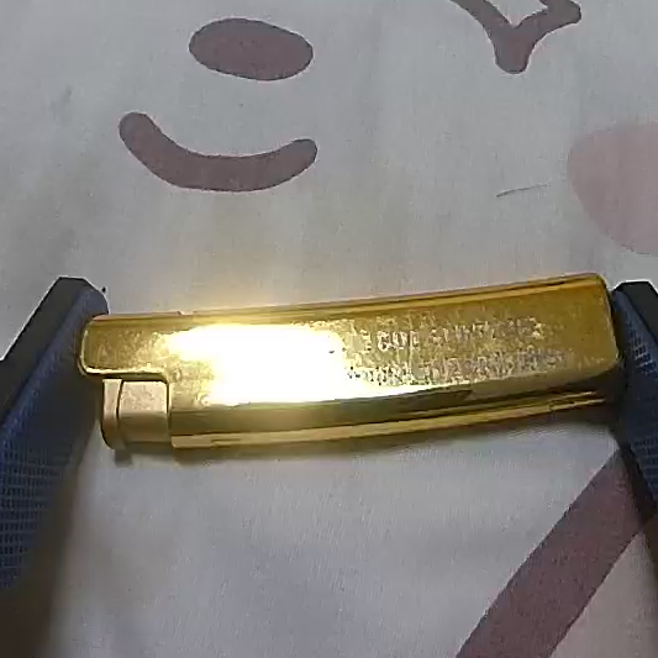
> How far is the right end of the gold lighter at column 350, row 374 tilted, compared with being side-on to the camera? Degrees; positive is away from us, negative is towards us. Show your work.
Ends: right column 615, row 330; left column 82, row 395
Axis, left to right (right, down, forward): (0.99, -0.12, 0.03)
Result: 3
